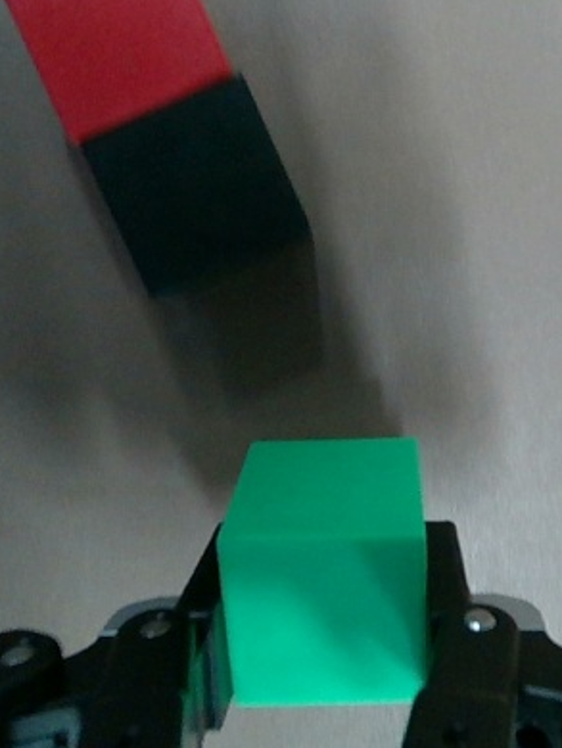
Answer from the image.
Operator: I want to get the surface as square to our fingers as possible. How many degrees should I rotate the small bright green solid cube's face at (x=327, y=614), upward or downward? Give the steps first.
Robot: Normal (right, down, forward): x=-0.16, y=0.26, z=-0.95
Fingers: x=0.13, y=-0.22, z=0.97
Result: Turn it 2° up
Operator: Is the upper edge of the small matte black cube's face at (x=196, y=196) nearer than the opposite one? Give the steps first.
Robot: Normal (right, down, forward): x=0.12, y=0.41, z=-0.91
Result: Yes
